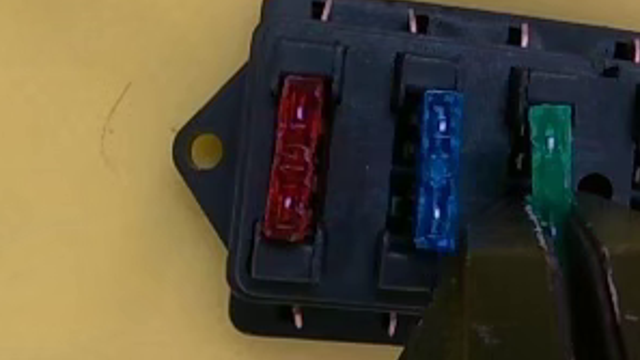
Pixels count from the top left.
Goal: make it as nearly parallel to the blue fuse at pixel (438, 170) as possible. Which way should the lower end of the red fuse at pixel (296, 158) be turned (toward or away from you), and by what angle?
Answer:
Turn it 2 degrees away from me
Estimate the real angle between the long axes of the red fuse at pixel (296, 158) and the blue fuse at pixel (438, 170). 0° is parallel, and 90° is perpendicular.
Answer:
4 degrees
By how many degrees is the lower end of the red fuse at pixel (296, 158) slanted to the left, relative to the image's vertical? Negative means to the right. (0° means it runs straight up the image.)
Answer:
7
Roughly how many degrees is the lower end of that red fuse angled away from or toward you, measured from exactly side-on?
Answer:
3 degrees toward
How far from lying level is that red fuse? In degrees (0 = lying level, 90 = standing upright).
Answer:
4 degrees
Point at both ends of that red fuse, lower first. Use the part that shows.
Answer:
(286, 241) and (306, 76)
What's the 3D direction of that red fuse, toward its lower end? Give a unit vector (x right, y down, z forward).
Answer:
x=-0.11, y=0.99, z=-0.02
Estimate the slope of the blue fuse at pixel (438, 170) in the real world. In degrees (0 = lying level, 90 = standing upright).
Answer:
2 degrees
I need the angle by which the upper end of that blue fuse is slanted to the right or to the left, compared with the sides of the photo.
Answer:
3 degrees right
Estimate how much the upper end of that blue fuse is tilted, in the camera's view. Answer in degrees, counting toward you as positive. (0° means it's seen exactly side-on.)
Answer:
0
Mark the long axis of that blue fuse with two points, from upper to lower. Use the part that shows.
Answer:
(442, 90) and (433, 249)
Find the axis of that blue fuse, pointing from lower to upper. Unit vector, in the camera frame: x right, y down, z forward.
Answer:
x=0.06, y=-1.00, z=-0.01
